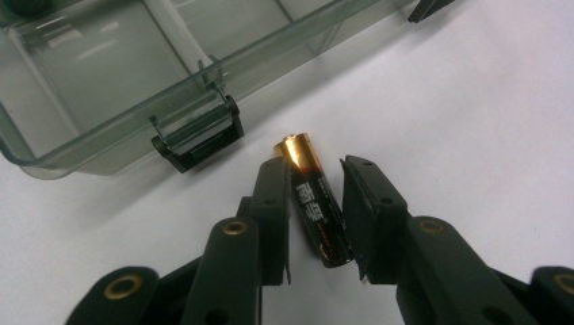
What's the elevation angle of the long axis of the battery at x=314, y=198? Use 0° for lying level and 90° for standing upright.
3°
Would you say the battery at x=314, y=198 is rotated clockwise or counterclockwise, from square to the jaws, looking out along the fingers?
Counterclockwise
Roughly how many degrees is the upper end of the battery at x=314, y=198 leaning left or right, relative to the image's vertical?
18° left
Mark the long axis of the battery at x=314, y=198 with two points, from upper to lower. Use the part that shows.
x=293, y=134 and x=337, y=266
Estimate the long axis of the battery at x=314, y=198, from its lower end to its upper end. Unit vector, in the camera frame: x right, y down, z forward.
[-0.32, -0.95, 0.00]
